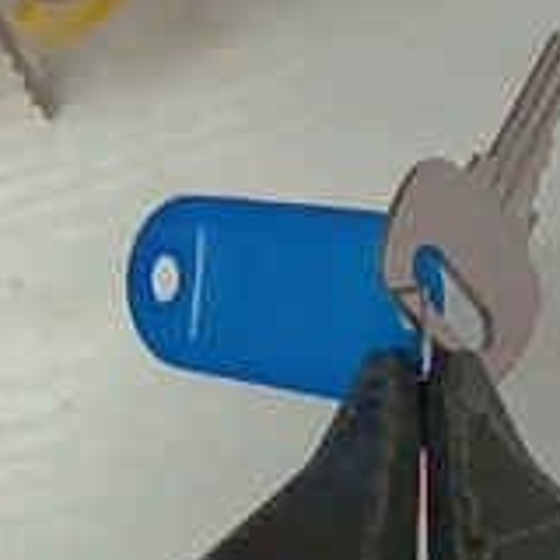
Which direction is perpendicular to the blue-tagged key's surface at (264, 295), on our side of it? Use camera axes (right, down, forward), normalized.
x=-0.62, y=-0.09, z=-0.78
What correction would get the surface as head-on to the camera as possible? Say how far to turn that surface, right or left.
Turn it right by 39 degrees.
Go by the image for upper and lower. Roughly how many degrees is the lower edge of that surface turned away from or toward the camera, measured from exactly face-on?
Toward by 6 degrees.
